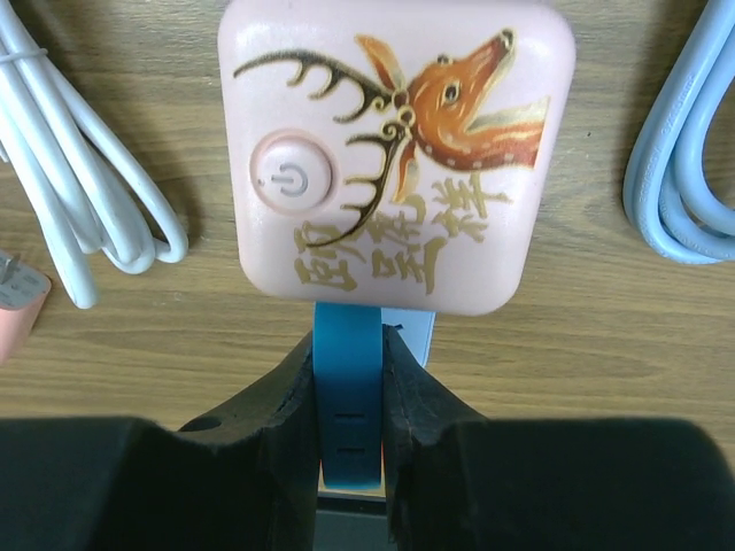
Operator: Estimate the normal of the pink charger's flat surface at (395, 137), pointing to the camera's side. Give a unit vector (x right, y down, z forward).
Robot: (-0.09, 0.46, -0.88)
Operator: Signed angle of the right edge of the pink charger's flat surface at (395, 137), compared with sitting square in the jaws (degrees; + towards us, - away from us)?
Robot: 5
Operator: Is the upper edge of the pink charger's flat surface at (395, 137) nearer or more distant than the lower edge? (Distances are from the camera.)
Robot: Nearer.
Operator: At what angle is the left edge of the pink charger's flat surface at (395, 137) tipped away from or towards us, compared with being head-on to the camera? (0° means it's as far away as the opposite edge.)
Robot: 2 degrees away.
